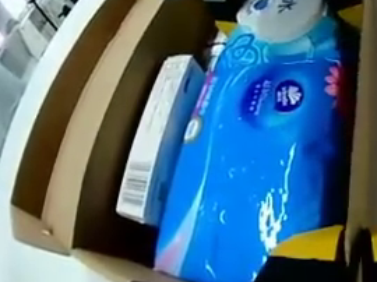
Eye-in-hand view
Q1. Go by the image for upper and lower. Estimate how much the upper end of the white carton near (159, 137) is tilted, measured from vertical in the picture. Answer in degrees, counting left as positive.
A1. -17

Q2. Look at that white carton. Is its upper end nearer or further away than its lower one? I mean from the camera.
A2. Further away

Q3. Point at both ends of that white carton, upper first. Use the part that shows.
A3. (189, 55) and (138, 221)

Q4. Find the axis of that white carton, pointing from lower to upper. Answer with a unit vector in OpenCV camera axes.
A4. (0.27, -0.90, 0.33)

